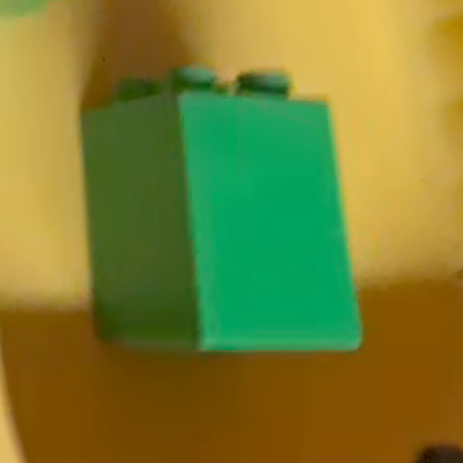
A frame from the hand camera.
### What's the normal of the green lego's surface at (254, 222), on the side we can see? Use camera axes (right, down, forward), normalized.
[0.60, -0.07, -0.80]

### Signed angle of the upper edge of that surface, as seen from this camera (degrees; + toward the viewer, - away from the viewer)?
-5

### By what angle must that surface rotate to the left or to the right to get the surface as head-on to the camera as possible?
Turn it 38° left.

